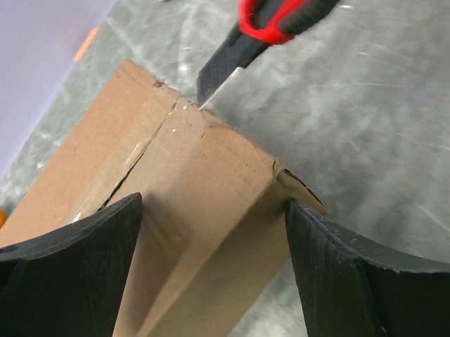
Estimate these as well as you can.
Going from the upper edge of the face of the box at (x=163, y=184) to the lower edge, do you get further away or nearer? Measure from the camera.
Nearer.
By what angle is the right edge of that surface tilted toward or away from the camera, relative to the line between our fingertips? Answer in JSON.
{"direction": "toward", "degrees": 28}
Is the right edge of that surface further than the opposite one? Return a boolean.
False
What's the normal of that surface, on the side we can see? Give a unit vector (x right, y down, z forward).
(-0.48, -0.31, -0.83)
